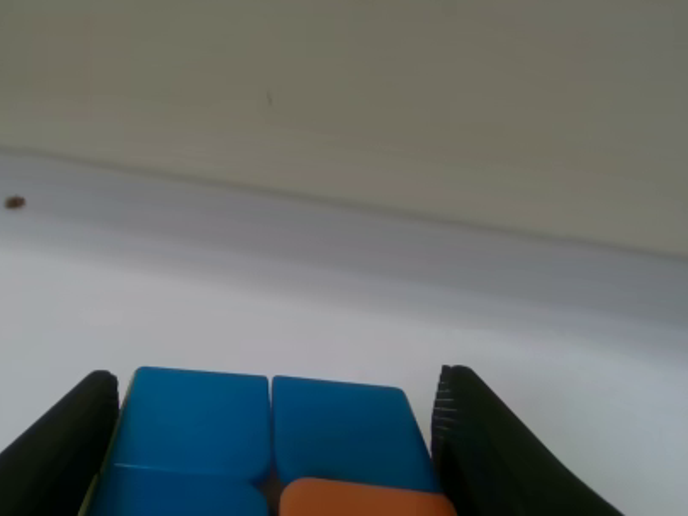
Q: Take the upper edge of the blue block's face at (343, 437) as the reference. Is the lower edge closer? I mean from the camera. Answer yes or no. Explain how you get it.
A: Normal (right, down, forward): x=0.12, y=-0.85, z=-0.51
Result: Yes
